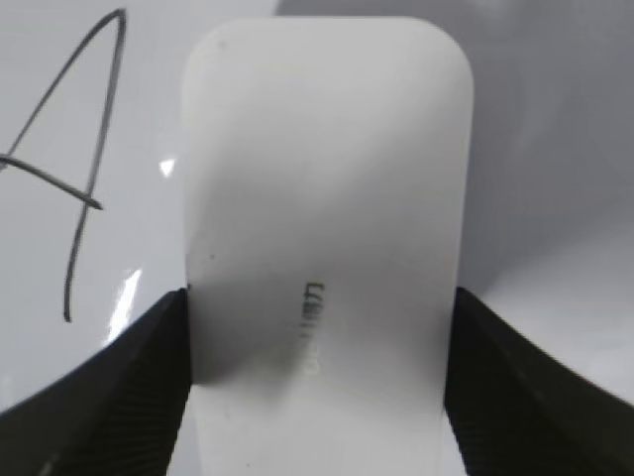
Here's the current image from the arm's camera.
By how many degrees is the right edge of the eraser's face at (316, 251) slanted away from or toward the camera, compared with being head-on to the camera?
toward by 4°
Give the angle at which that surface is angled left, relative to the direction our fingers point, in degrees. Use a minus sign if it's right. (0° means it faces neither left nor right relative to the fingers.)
5
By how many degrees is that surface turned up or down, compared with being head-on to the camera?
down by 16°
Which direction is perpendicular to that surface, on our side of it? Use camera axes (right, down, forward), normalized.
[-0.07, 0.25, -0.96]
